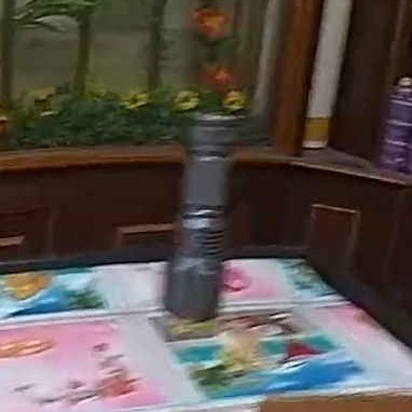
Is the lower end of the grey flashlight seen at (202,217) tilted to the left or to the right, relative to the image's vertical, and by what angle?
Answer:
7 deg to the left
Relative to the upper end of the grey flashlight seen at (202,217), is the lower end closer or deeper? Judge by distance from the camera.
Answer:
Deeper
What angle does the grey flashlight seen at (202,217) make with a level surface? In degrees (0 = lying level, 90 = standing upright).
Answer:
84 deg
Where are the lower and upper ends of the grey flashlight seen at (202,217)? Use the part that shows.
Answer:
(191,322) and (215,113)
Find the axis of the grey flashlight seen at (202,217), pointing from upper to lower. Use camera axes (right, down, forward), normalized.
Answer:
(-0.11, 0.98, 0.14)
